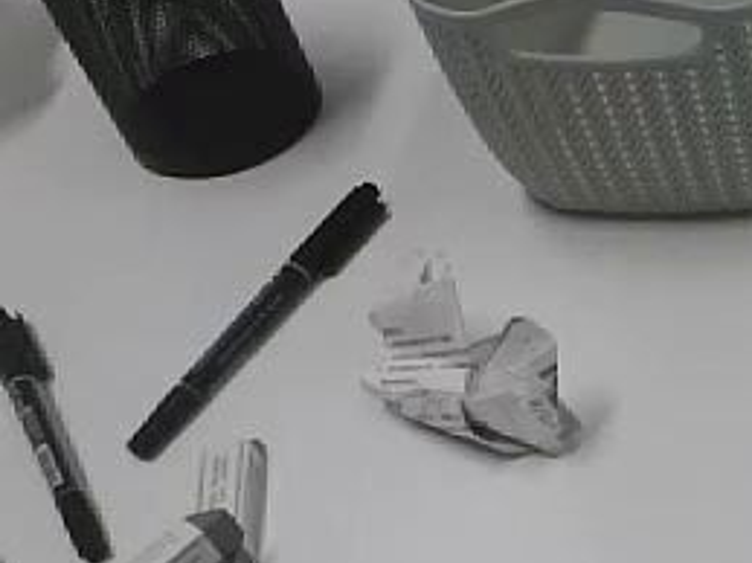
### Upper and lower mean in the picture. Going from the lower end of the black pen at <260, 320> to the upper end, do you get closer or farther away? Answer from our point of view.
Farther away.

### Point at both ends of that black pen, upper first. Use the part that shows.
<382, 192> and <133, 453>

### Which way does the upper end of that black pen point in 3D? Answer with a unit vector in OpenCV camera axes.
x=0.56, y=-0.65, z=0.51

